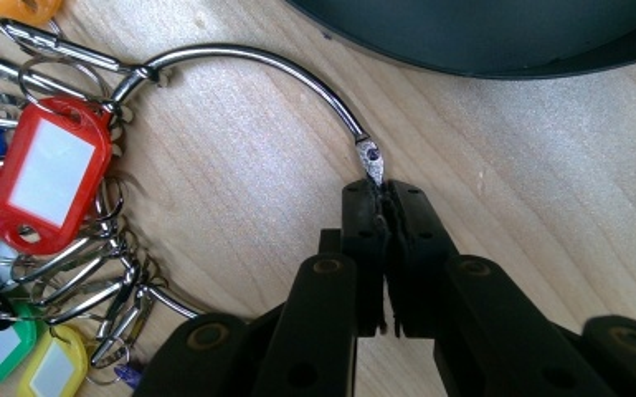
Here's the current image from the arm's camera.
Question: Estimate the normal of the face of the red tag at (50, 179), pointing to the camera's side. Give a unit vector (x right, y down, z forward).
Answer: x=-0.06, y=0.32, z=-0.95

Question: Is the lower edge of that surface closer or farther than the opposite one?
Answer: farther

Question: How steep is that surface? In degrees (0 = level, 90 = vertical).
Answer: 3°

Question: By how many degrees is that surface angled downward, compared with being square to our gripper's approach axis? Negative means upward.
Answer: 0

